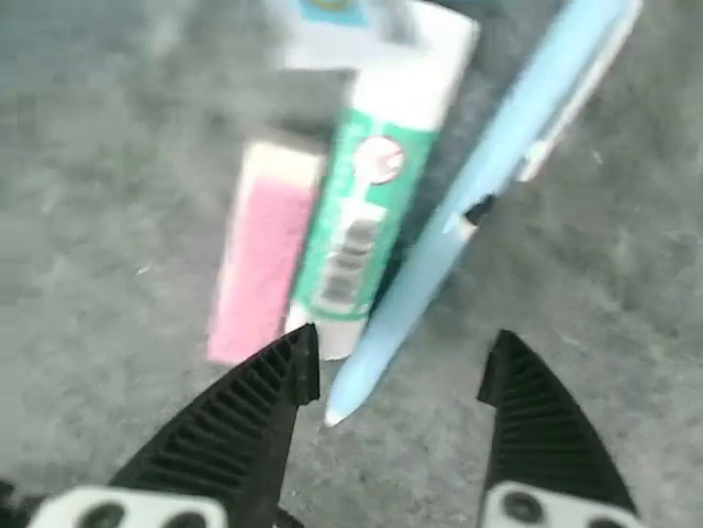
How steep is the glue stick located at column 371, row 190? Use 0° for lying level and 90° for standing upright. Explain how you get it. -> Ends: upper column 441, row 6; lower column 309, row 353
Axis, lower to upper (right, down, forward): x=0.34, y=-0.87, z=-0.37
Up: x=-0.04, y=0.44, z=-0.90
Result: 4°
